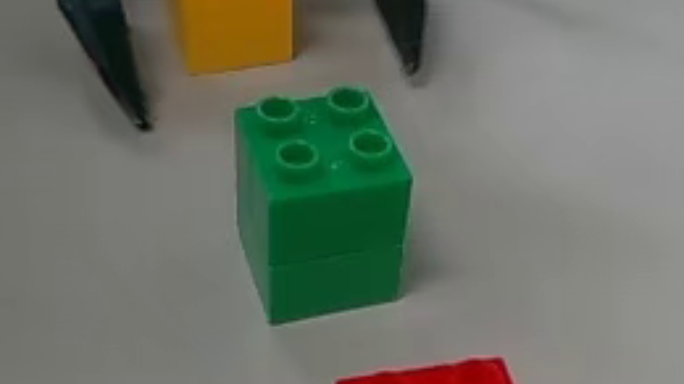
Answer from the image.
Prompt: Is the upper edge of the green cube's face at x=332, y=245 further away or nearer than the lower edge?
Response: nearer

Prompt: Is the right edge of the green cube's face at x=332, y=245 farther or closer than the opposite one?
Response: farther

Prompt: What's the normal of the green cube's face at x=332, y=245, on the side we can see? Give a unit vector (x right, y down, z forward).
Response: [0.28, 0.65, -0.70]

